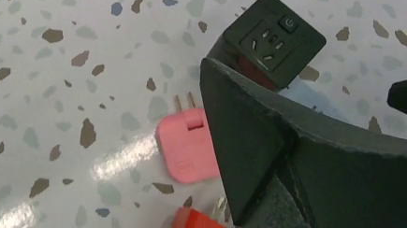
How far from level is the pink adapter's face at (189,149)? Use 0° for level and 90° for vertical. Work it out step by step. Normal (right, down, forward): [0.22, -0.23, -0.95]
Up: [0.22, -0.20, -0.95]
Result: 2°
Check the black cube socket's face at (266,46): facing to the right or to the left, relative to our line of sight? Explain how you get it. Normal (right, down, forward): [0.23, -0.20, -0.95]
Result: Right
